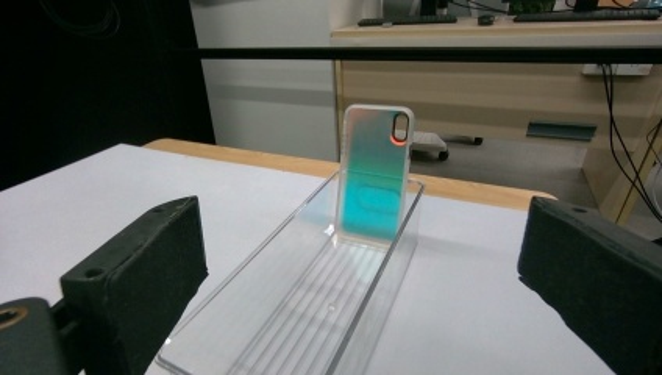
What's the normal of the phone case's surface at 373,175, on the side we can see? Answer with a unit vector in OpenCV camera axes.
x=-0.41, y=0.16, z=-0.90
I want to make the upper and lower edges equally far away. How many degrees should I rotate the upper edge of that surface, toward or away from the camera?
turn it away from the camera by 8°
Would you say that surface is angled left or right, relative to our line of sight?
left
